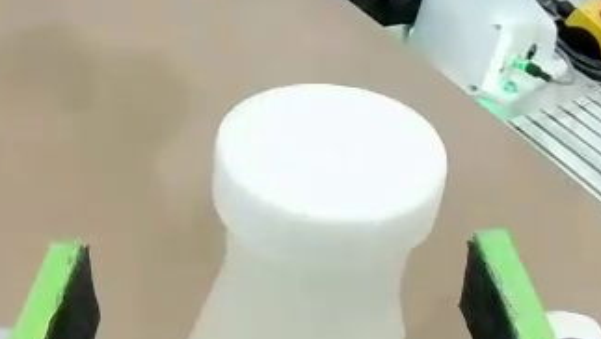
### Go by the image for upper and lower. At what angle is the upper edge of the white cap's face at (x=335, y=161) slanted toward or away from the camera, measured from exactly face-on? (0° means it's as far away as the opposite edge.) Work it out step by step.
Normal (right, down, forward): (0.05, -0.81, -0.59)
Result: 55 deg away

